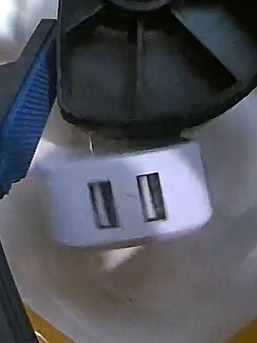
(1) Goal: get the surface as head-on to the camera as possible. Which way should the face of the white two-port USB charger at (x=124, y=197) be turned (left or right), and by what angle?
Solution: Turn it left by 6°
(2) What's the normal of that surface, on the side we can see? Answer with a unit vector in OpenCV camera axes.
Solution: [0.11, 0.03, -0.99]
